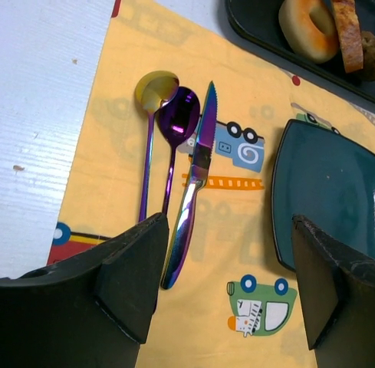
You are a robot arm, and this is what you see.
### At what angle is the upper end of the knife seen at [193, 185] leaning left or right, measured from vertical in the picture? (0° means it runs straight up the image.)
13 degrees right

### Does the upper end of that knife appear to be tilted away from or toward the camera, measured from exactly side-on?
away

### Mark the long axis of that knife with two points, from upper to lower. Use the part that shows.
[218, 83] and [169, 289]

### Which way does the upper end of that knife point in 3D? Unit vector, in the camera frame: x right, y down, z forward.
(0.23, -0.93, 0.29)

